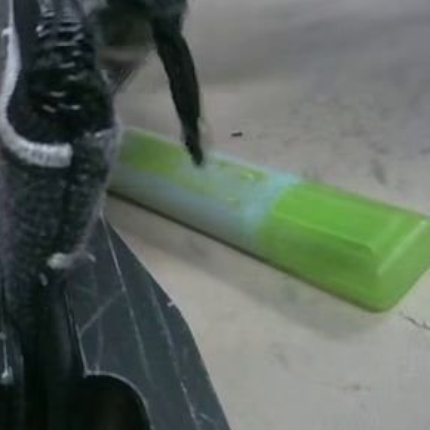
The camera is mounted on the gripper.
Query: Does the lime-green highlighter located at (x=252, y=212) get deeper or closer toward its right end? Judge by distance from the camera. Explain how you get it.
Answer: Ends: right (x=426, y=273); left (x=113, y=162)
Axis, left to right (right, down, forward): x=0.76, y=0.30, z=-0.58
Result: closer
